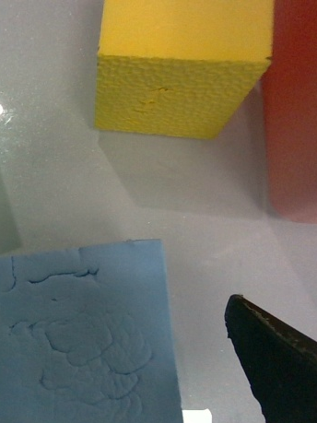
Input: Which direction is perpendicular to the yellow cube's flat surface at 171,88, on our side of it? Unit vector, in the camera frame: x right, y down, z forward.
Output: x=-0.12, y=0.96, z=-0.26
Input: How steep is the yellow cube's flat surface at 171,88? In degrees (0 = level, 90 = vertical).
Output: 89°.
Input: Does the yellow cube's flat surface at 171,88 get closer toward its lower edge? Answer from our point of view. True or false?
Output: False.
